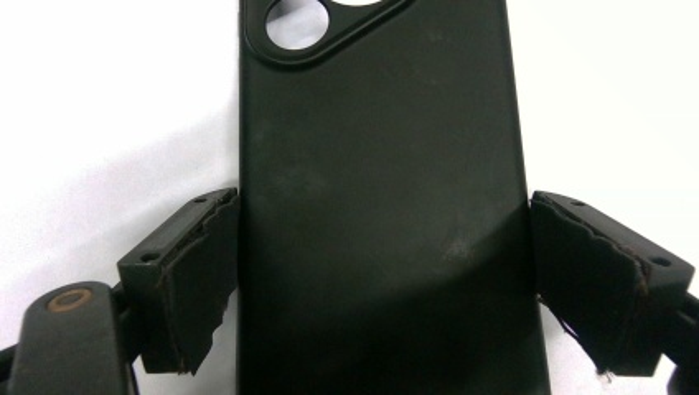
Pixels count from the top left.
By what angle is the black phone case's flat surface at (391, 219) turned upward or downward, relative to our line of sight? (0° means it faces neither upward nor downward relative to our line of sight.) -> 3 degrees up
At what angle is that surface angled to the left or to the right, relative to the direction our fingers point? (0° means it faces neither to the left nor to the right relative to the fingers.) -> 2 degrees left
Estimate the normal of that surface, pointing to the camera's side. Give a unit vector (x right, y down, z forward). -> x=-0.02, y=-0.12, z=-0.99
